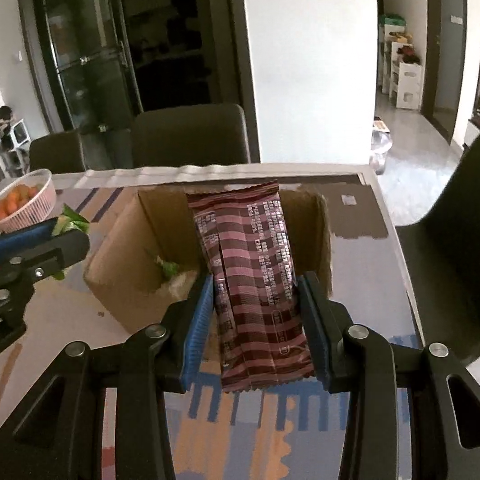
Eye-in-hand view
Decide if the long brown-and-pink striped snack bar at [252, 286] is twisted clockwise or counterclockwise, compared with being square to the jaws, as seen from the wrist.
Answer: Counterclockwise.
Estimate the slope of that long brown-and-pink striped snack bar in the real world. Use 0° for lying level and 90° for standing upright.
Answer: 30°.
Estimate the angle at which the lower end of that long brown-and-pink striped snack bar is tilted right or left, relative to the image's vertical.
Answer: Right by 11°.
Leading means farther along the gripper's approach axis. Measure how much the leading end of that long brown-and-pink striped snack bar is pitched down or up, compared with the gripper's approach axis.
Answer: Up by 53°.
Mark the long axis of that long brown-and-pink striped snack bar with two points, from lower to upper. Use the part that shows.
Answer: [273, 385] and [233, 185]
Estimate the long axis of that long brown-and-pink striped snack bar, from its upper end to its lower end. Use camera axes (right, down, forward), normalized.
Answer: [0.18, 0.95, -0.26]
